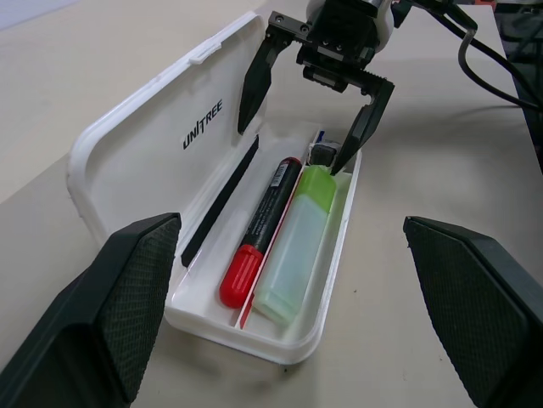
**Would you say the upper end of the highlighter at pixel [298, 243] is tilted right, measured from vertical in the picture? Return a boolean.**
True

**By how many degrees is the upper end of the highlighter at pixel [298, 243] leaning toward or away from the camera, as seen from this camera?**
36 degrees away from the camera.

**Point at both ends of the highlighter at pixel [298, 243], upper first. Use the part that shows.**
[324, 165] and [271, 322]

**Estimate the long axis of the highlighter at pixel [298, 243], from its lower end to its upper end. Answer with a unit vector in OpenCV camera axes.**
(0.31, -0.72, 0.62)

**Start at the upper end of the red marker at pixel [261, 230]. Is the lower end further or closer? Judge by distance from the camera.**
Closer.

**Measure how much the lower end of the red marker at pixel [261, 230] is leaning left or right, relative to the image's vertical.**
25 degrees left.

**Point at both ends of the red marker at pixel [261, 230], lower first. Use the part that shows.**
[226, 305] and [294, 157]

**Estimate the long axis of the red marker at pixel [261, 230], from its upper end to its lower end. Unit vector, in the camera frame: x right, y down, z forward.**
(-0.32, 0.69, -0.64)

